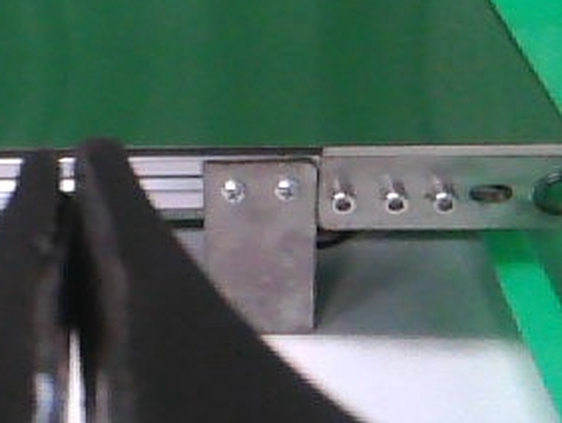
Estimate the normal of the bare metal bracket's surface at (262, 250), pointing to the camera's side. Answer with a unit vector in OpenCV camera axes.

[0.09, 0.67, -0.74]

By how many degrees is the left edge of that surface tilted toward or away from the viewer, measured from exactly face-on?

toward by 5°

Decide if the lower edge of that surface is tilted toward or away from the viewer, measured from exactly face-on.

away

